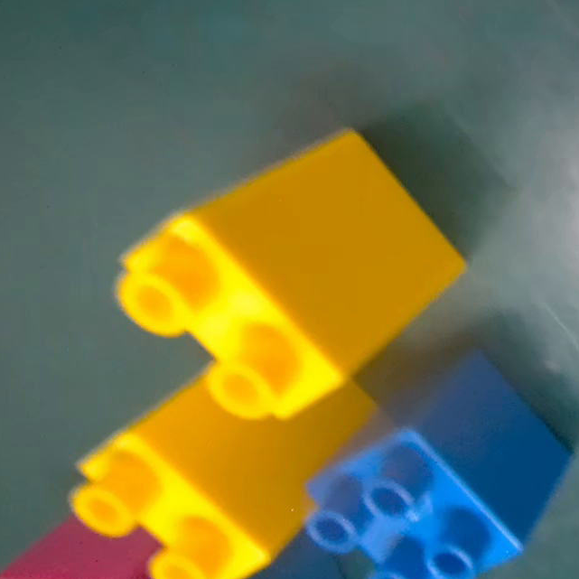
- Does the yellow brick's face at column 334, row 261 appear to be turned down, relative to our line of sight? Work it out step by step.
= Normal (right, down, forward): [0.36, -0.27, -0.89]
Result: No
